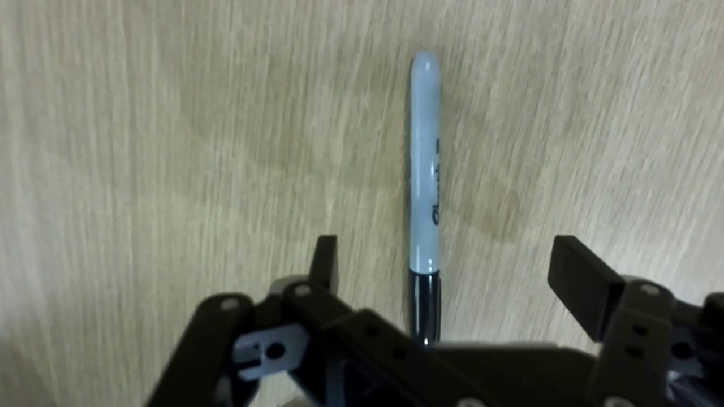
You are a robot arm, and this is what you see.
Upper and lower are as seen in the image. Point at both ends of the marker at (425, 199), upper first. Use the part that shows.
(426, 51) and (424, 345)

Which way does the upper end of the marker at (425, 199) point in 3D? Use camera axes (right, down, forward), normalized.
x=-0.03, y=-0.96, z=-0.27

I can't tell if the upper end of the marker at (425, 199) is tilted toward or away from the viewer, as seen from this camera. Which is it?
toward the viewer

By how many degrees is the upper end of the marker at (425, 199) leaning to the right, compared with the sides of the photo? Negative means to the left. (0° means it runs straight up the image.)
0

